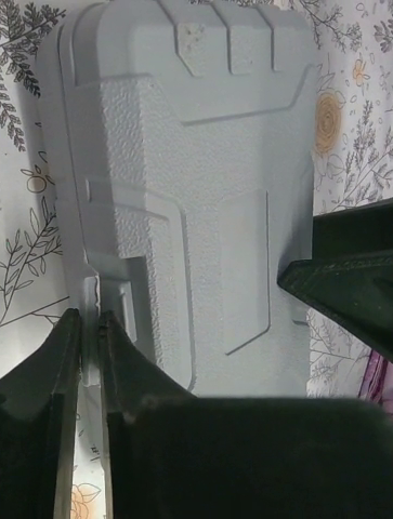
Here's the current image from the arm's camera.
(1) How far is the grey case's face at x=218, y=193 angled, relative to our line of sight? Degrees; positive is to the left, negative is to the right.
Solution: -51
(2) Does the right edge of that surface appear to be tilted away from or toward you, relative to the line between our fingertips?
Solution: Away.
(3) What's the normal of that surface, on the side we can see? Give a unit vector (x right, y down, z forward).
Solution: (0.74, 0.17, -0.65)
